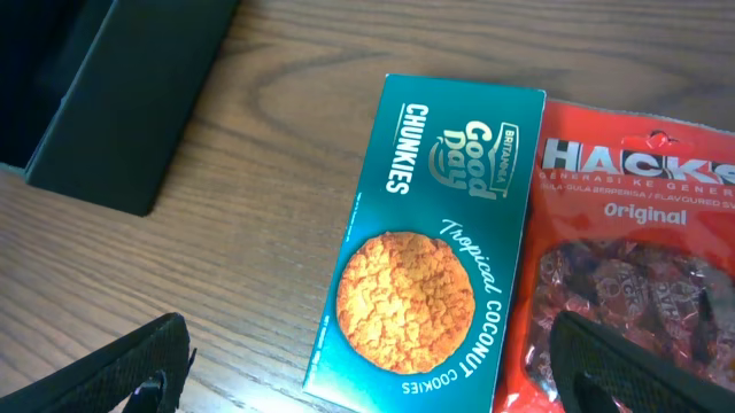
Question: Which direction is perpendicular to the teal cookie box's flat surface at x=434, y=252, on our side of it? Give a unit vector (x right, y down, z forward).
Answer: x=-0.21, y=-0.26, z=-0.94

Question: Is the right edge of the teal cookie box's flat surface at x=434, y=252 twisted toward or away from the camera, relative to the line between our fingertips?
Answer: Toward the camera.

